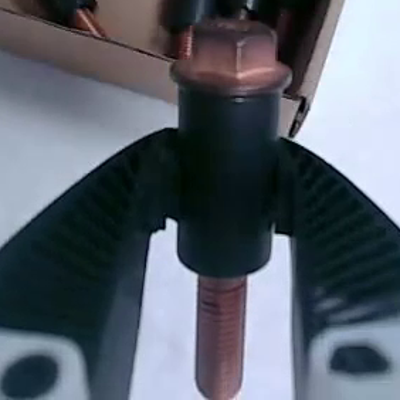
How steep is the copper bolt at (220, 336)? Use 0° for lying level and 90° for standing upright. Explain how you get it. Ends: lower (220, 399); upper (219, 276)
Axis, upper to lower (right, down, forward): [0.02, 0.85, 0.53]
Up: [-0.04, -0.18, -0.98]
Result: 43 degrees
